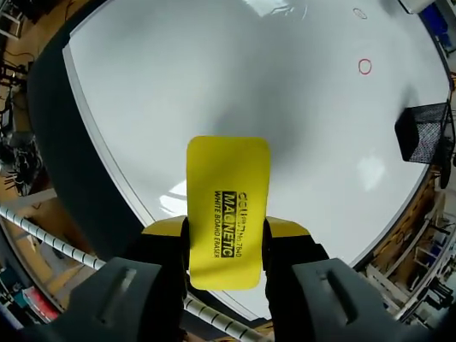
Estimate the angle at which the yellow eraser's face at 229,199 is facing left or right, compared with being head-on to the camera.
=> right by 4 deg
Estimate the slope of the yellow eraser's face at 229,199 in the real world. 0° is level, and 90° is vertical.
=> 9 deg
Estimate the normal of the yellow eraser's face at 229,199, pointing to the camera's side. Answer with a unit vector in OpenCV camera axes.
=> x=0.06, y=0.02, z=-1.00
